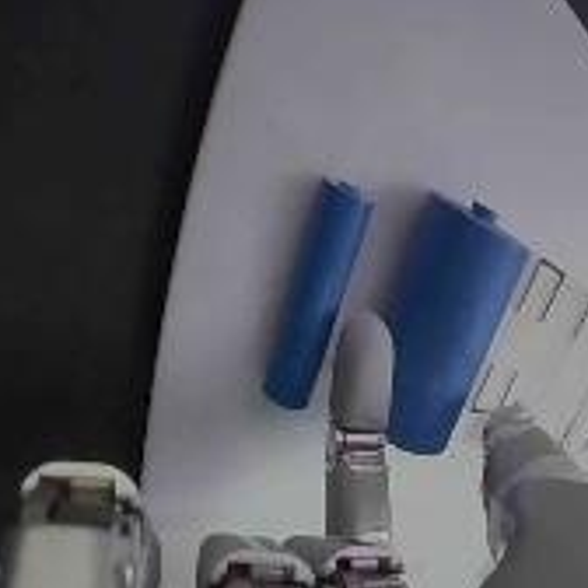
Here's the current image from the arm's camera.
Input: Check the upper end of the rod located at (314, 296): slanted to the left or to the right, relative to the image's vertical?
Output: to the right
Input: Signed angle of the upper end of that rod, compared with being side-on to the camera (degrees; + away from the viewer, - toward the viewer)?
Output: -17
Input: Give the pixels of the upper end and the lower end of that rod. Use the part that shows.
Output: (349, 185) and (282, 406)
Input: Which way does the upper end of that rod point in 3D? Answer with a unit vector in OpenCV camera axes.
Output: x=0.31, y=-0.90, z=-0.30
